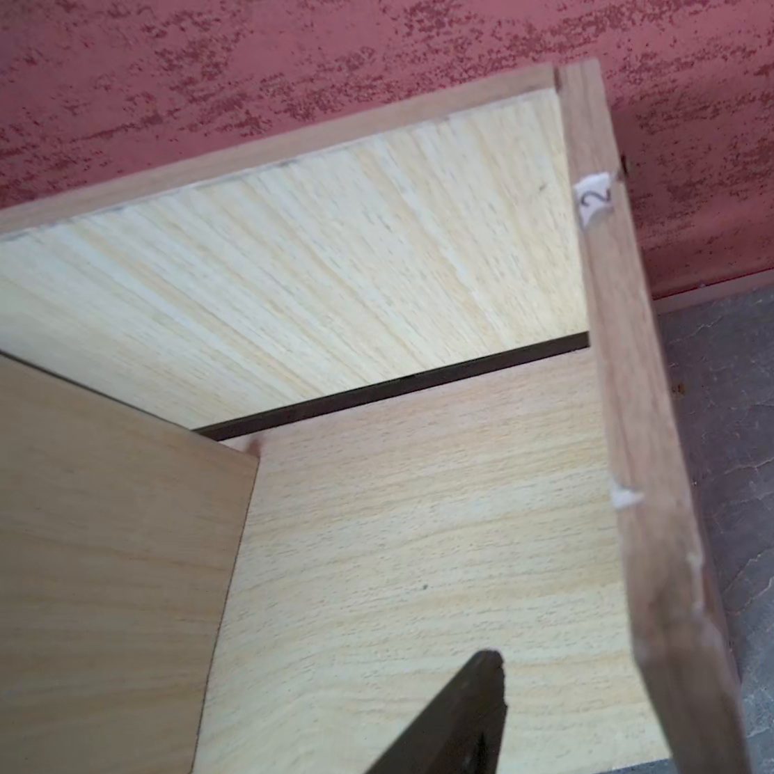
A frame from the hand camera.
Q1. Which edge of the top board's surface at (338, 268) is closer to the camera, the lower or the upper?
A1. upper

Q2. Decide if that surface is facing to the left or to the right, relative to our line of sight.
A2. left

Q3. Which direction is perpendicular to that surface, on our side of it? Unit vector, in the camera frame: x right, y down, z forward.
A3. x=-0.07, y=0.83, z=-0.56

